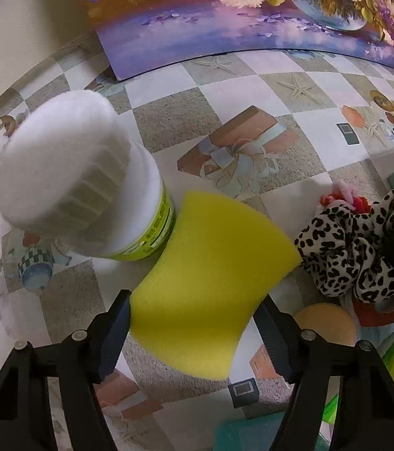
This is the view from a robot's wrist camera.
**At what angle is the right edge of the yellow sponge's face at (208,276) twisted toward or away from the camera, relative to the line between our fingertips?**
toward the camera by 4 degrees

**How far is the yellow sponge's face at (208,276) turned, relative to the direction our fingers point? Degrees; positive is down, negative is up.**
-29

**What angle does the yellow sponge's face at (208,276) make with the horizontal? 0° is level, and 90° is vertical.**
5 degrees

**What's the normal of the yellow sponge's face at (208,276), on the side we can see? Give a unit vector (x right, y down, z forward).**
(-0.03, -0.30, -0.96)

